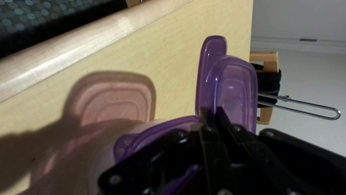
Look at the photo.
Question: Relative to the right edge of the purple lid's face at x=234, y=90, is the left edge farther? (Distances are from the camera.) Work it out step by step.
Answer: Normal (right, down, forward): [0.31, 0.14, -0.94]
Result: nope

